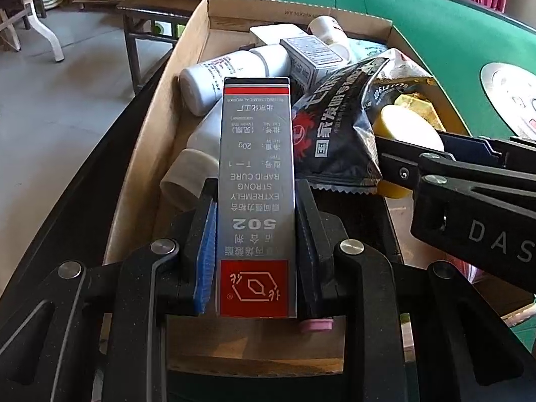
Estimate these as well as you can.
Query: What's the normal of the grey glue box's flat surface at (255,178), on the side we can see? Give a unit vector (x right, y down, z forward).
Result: x=0.05, y=-0.23, z=-0.97
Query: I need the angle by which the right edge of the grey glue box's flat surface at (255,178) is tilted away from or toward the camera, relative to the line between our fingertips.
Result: 0°
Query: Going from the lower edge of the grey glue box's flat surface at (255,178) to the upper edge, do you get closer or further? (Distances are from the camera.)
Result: further
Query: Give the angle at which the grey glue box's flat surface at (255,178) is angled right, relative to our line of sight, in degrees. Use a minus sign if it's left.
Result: 1
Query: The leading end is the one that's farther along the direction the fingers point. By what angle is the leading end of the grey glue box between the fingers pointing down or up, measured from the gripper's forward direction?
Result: 47° up
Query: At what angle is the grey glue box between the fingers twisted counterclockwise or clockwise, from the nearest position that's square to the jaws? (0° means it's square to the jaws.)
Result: 0°
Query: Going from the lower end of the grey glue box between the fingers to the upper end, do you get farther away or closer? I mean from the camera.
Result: farther away
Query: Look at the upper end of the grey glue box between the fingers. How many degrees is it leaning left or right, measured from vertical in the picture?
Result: 0°
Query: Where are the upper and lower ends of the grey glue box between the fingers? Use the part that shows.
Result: (254,77) and (256,319)
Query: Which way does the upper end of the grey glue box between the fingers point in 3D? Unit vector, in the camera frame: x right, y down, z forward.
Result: x=-0.02, y=-0.98, z=0.21
